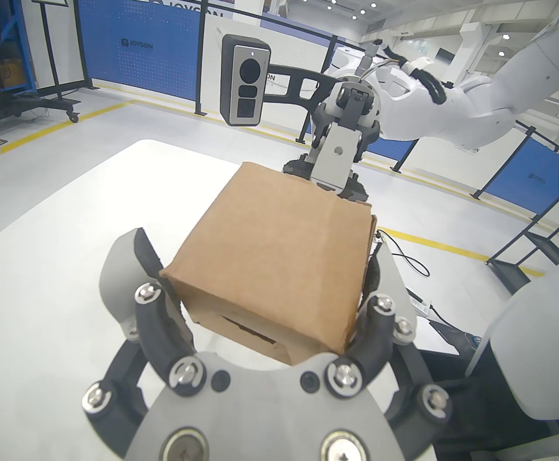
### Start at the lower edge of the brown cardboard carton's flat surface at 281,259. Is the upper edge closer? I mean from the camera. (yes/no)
no

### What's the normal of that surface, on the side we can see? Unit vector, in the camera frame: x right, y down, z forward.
[0.10, -0.54, -0.83]

